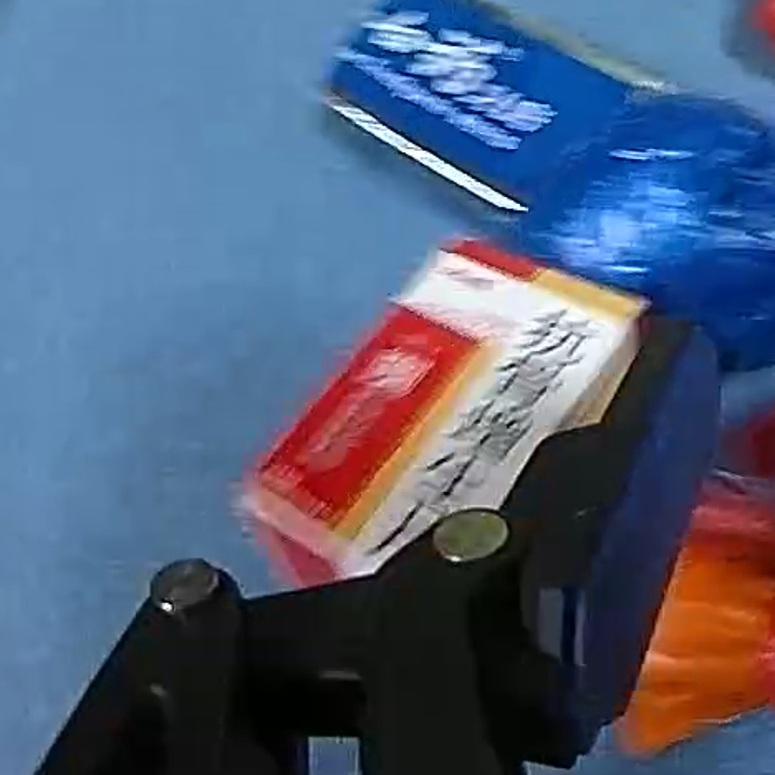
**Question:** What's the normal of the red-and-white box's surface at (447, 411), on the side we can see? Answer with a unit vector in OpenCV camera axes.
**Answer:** (-0.16, -0.65, -0.74)

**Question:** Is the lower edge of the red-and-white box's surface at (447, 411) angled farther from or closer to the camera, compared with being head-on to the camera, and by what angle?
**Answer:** 40° closer

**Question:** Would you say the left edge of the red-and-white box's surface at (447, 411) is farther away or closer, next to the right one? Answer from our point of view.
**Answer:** Farther away

